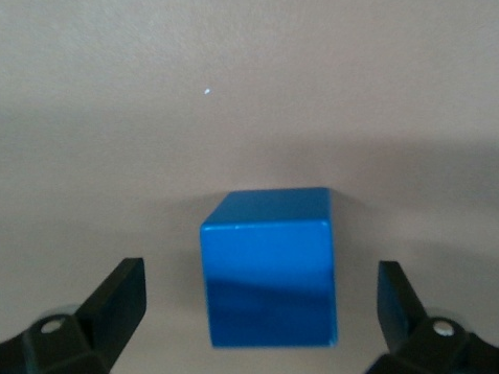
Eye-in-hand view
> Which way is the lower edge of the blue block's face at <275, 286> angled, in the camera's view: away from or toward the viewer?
away
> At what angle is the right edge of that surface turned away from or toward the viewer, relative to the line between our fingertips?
toward by 4°
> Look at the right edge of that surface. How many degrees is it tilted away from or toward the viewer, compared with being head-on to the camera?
toward by 6°
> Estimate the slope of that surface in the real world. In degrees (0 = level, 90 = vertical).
1°
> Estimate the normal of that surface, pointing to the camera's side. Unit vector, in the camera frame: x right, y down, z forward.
(-0.16, 0.21, -0.96)
